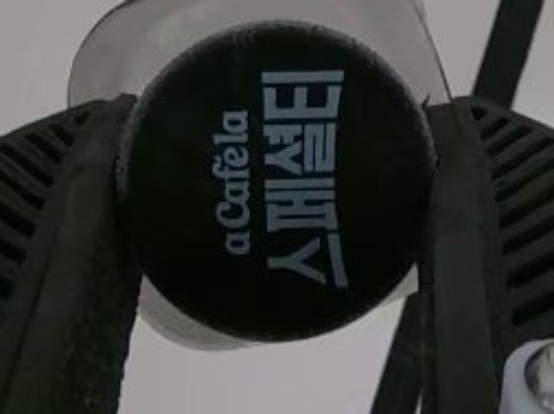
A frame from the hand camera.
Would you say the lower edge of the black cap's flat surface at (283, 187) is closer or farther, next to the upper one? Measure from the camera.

farther

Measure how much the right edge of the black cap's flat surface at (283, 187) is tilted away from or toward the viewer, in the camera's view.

toward by 3°

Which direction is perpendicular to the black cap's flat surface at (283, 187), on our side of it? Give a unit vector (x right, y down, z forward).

[-0.06, 0.29, -0.96]

